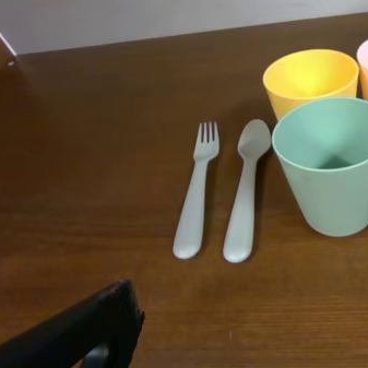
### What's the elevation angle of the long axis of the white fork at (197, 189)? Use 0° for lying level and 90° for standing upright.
0°

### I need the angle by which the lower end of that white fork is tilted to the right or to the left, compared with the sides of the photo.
11° left

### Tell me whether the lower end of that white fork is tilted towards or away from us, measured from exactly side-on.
Towards

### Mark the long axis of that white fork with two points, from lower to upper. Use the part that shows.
(184, 258) and (210, 121)

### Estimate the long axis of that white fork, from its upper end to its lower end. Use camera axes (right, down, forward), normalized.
x=-0.16, y=0.72, z=-0.68

